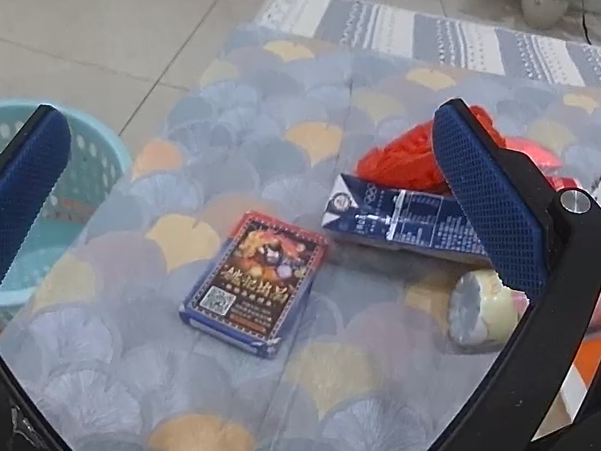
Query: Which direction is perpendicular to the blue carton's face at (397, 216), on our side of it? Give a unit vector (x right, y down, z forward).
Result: x=-0.02, y=-0.13, z=-0.99
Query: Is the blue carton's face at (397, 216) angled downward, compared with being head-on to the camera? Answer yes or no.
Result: No
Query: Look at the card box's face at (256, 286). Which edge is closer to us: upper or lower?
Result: Lower
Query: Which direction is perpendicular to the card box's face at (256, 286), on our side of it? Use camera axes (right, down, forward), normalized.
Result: x=0.12, y=-0.55, z=-0.83
